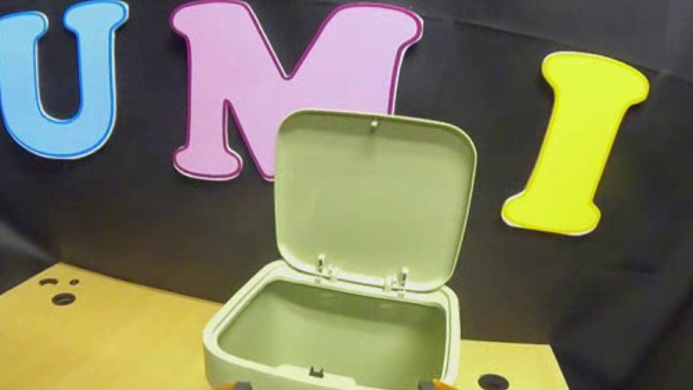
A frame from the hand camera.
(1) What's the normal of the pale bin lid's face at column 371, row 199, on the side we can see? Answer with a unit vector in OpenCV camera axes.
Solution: x=-0.27, y=0.35, z=-0.90
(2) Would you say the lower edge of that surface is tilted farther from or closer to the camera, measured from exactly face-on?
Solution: Farther from the camera
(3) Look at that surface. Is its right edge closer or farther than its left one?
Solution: Closer
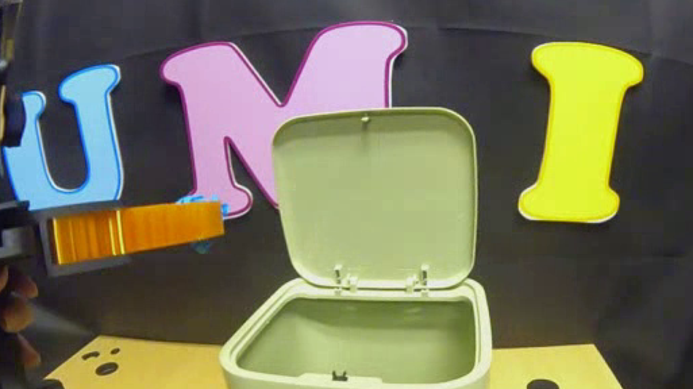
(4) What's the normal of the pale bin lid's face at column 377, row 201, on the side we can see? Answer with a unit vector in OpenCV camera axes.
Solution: x=-0.27, y=0.27, z=-0.92
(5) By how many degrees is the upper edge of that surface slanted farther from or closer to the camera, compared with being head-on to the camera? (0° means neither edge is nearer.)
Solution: 17° closer to the camera
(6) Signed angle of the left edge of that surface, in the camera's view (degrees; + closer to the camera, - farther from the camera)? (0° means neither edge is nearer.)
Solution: -12
